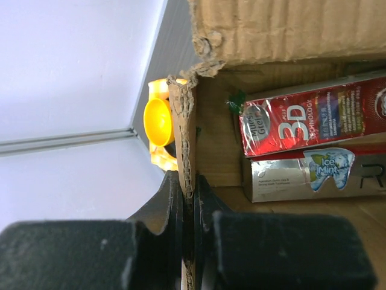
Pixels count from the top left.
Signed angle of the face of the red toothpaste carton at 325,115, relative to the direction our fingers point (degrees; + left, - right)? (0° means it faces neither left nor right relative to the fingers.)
2
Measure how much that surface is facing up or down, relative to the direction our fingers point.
37 deg up.
